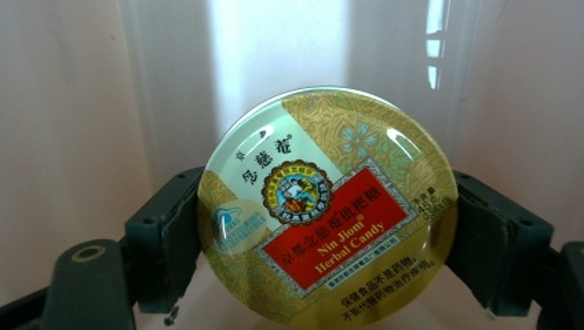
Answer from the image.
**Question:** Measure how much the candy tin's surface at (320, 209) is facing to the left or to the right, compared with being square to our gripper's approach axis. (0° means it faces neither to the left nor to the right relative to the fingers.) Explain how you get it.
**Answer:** Normal (right, down, forward): x=-0.02, y=0.24, z=-0.97
Fingers: x=-0.01, y=-0.31, z=0.95
Result: 1 degree to the left

